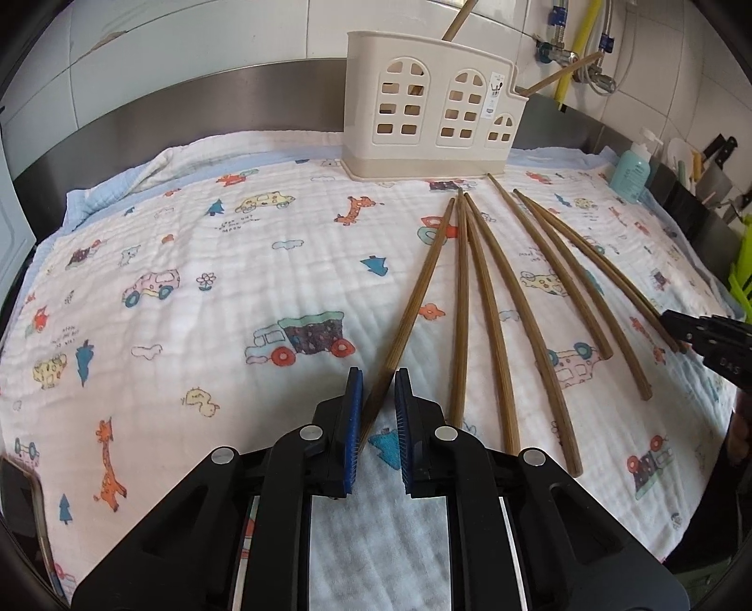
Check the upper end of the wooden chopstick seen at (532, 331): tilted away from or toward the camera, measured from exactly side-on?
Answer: away
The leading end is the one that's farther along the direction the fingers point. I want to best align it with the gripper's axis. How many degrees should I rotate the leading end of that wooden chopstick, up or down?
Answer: turn it down by 36°
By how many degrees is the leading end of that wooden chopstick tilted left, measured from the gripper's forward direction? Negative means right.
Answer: 5
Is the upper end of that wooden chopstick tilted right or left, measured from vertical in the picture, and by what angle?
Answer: left by 21°
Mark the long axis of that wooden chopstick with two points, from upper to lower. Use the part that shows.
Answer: (465, 193) and (575, 477)
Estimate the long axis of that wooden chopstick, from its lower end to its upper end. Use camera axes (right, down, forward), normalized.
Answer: (-0.06, -0.78, 0.62)
